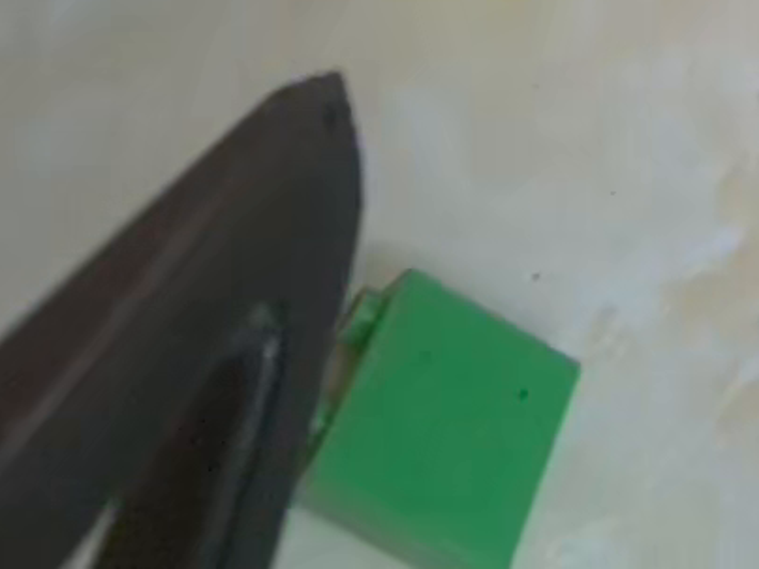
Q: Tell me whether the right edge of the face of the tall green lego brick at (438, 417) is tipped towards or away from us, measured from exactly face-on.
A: Away
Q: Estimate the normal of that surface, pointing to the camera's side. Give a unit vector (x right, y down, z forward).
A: x=0.24, y=-0.15, z=-0.96
